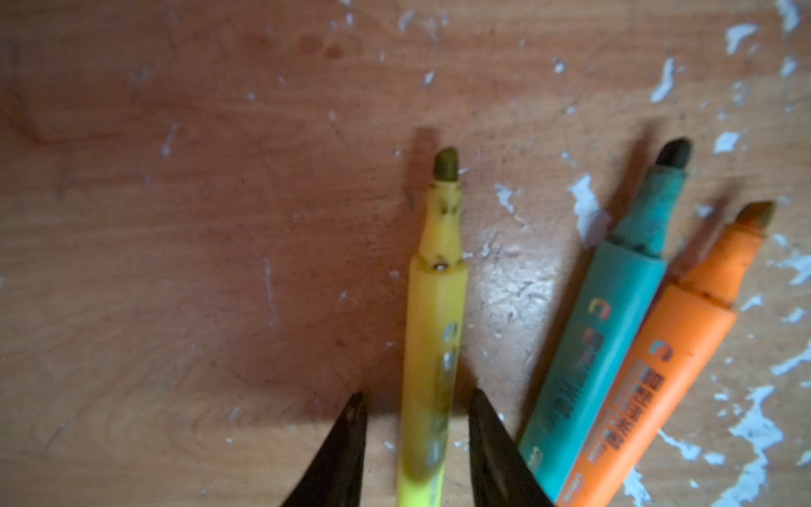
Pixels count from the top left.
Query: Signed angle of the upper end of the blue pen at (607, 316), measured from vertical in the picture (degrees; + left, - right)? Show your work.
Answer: Ends: upper (686, 138); lower (532, 482)
Result: -24
